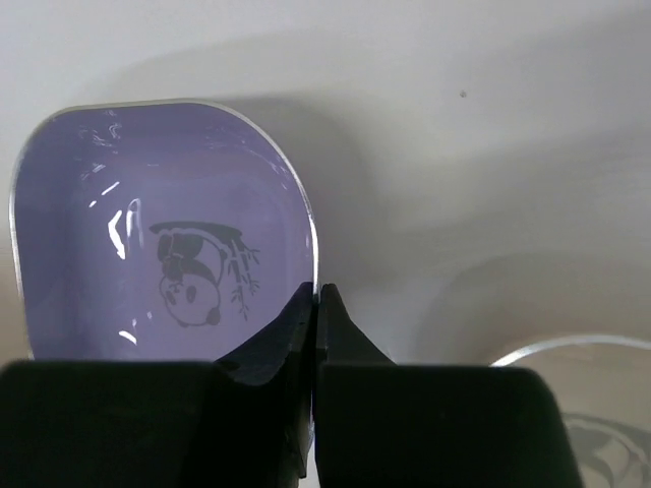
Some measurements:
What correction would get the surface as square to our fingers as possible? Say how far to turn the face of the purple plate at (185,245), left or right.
turn it 12 degrees right
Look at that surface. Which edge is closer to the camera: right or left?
the right edge
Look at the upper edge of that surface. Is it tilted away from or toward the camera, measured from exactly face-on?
toward the camera
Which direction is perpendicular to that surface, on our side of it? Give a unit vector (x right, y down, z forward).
(-0.19, 0.20, -0.96)
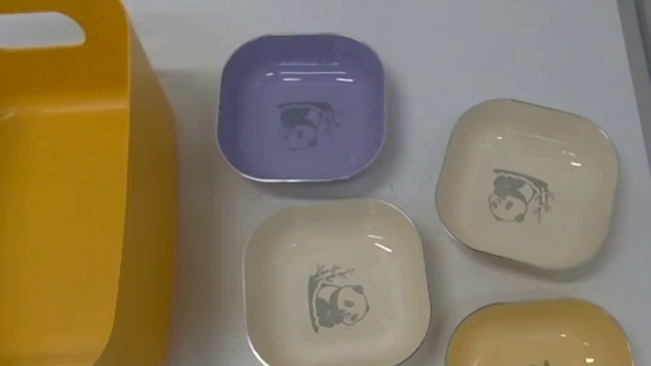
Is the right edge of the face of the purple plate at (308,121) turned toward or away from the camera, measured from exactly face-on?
toward the camera
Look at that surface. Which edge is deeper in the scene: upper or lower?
the upper edge
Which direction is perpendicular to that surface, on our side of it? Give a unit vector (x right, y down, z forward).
(-0.10, -0.45, -0.89)
